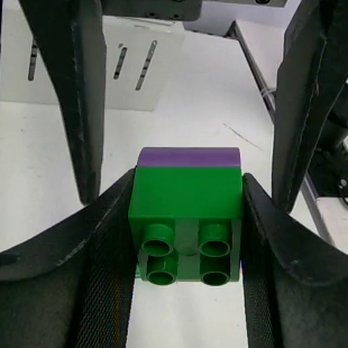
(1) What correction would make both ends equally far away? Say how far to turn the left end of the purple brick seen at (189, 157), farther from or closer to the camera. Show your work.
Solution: Ends: left (137, 157); right (240, 157)
Axis, right to left (right, down, forward): [-1.00, 0.00, 0.06]
Result: turn it 2 degrees closer to the camera
